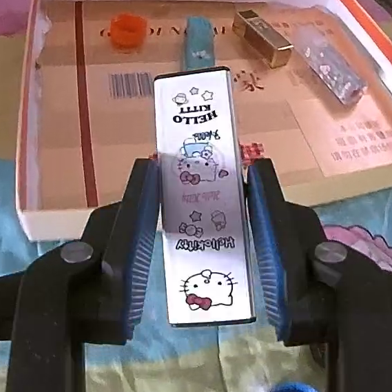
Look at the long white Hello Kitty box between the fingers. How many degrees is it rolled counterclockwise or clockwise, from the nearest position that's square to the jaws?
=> 5 degrees counterclockwise.
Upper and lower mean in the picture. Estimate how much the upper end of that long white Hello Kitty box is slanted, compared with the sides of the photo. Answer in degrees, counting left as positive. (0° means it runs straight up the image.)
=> 4
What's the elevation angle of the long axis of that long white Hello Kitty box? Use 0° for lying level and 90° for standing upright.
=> 21 degrees.
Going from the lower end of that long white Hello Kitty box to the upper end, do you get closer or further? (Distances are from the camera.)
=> Further.
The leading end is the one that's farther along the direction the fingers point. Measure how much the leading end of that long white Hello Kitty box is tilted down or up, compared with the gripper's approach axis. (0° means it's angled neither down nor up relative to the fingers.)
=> 47 degrees up.
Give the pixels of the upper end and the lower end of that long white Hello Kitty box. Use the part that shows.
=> (195,67) and (213,326)
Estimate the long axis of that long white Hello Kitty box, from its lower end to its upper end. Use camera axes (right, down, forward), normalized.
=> (-0.06, -0.98, 0.17)
